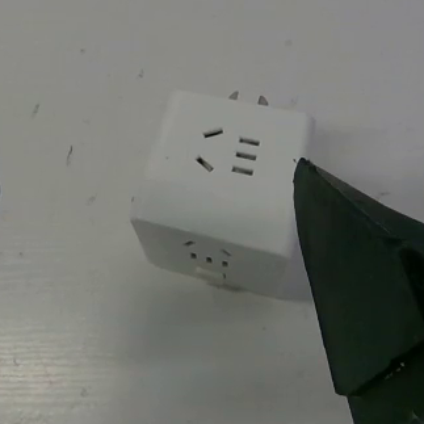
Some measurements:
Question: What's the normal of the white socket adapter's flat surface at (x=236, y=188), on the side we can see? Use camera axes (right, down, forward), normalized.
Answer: [-0.04, -0.34, -0.94]

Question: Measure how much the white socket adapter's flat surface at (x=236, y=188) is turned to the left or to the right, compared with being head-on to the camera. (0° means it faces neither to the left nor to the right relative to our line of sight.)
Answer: 0 deg

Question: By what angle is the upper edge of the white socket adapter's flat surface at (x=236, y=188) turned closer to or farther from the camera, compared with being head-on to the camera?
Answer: Farther by 23 deg

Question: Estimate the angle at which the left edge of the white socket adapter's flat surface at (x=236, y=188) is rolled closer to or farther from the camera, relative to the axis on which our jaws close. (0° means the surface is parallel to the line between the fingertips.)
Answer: Farther by 7 deg

